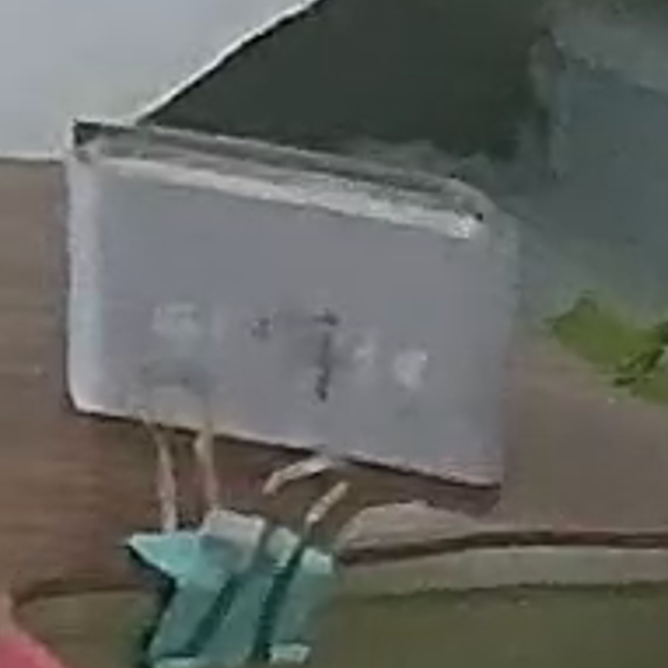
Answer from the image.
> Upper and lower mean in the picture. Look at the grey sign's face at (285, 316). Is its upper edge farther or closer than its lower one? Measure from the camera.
Closer.
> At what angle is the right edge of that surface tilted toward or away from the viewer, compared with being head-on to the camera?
Away from the viewer by 5°.
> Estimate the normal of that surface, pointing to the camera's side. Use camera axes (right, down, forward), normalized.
[0.10, 0.19, -0.98]
